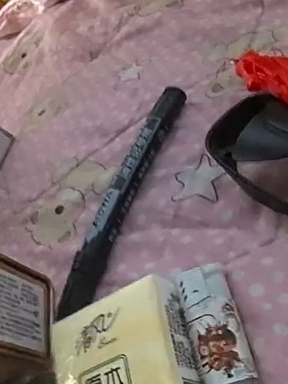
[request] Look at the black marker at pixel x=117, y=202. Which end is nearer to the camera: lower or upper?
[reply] lower
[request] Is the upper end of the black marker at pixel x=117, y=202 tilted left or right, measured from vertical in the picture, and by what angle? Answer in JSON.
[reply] {"direction": "right", "degrees": 26}
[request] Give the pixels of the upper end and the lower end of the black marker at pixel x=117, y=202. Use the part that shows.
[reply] x=180, y=88 and x=67, y=322
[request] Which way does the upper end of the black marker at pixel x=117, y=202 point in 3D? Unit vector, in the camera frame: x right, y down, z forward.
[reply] x=0.39, y=-0.85, z=0.36
